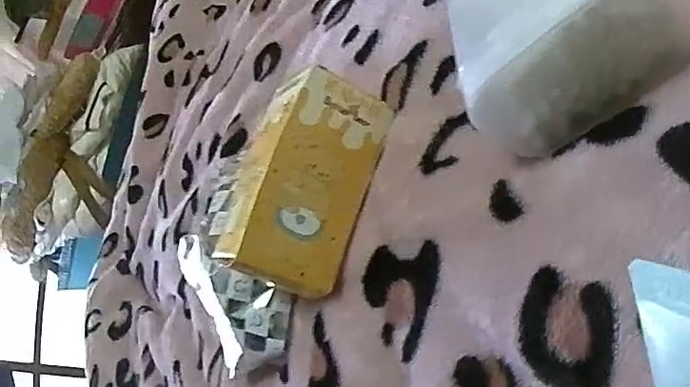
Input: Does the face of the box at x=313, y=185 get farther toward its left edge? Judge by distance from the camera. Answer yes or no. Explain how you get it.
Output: Normal (right, down, forward): x=0.39, y=-0.06, z=-0.92
Result: No
